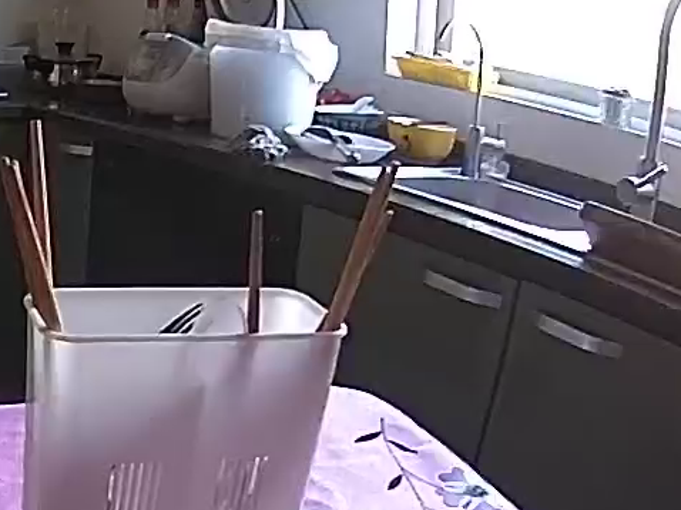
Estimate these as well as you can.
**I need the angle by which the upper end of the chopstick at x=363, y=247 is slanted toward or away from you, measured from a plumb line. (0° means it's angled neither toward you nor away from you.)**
3° toward me

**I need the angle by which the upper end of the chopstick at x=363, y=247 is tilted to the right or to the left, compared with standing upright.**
13° to the right

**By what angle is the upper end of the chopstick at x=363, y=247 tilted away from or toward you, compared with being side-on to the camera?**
15° toward me

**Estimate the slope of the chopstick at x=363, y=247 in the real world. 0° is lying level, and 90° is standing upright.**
77°

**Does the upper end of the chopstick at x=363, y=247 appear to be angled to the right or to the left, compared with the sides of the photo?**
to the right

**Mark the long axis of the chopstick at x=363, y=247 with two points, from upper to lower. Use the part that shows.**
x=394, y=159 and x=328, y=334

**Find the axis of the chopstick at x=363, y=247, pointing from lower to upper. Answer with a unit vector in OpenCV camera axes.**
[0.36, -0.89, -0.28]

